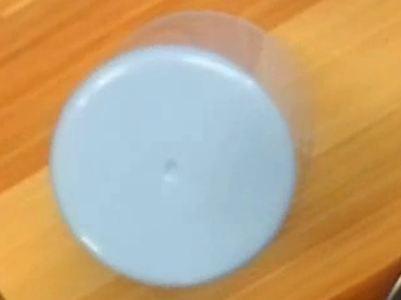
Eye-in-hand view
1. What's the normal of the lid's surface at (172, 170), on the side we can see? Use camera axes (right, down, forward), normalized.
[-0.14, 0.14, -0.98]
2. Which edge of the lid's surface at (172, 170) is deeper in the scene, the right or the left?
The left edge.
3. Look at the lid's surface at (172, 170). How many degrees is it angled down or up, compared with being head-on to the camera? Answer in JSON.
{"direction": "down", "degrees": 9}
